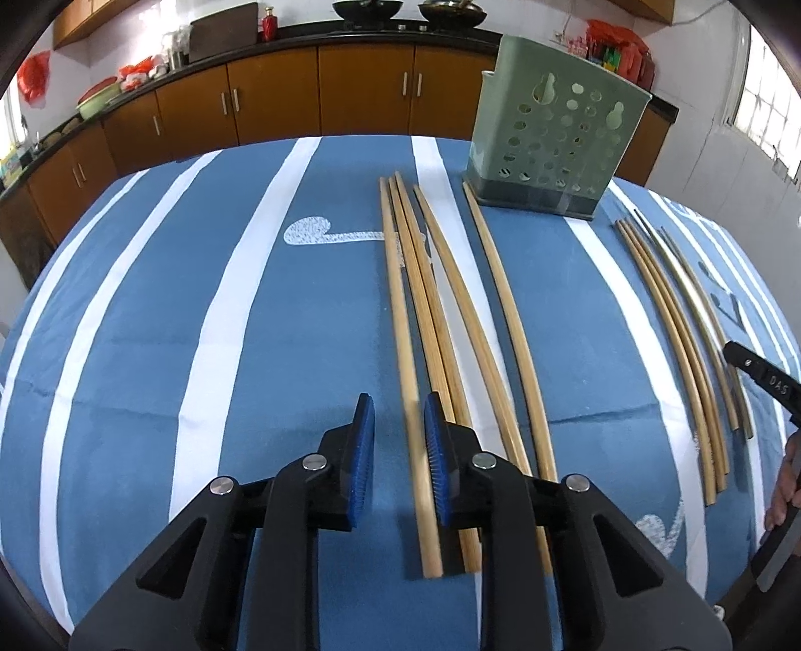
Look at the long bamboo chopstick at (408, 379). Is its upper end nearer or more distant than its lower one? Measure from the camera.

More distant.

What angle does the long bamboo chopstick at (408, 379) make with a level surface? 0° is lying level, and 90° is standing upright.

0 deg.

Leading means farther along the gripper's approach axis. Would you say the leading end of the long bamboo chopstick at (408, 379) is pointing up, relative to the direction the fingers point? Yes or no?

Yes.

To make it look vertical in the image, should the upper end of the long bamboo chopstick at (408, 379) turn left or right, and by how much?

Turn it 7 deg right.

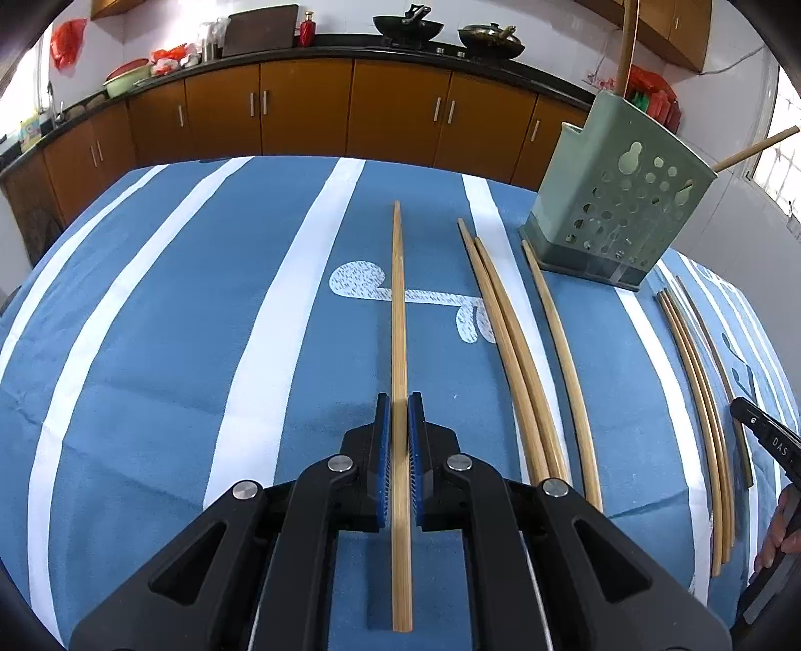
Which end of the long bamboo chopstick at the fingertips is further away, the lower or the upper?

The upper end.

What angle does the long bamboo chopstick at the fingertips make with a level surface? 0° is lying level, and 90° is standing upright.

0 deg.

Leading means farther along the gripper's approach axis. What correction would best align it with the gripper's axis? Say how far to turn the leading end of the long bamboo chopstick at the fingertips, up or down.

Turn it 36 deg down.

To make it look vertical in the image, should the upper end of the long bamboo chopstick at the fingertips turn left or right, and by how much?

Turn it 1 deg right.

